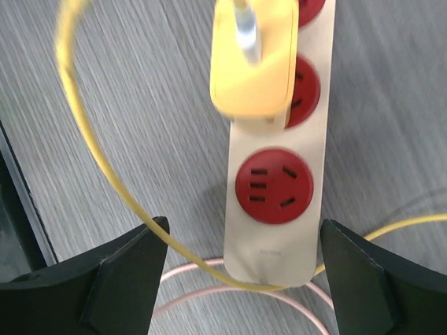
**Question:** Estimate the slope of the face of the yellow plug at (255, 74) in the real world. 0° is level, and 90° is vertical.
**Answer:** 3 degrees.

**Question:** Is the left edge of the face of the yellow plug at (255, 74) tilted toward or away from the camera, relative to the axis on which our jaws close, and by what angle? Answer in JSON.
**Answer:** {"direction": "away", "degrees": 6}

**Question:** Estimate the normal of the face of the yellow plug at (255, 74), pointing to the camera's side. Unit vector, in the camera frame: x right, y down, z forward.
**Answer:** [-0.18, -0.01, -0.98]

